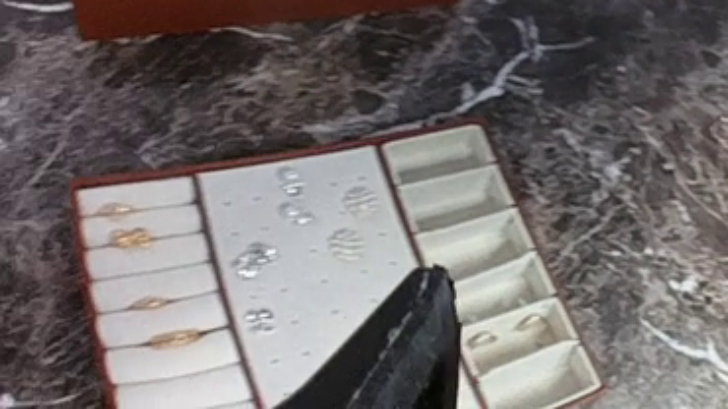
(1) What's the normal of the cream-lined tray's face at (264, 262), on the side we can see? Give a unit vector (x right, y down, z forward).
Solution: (0.14, -0.36, -0.92)
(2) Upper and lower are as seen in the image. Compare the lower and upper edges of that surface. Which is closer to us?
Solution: lower
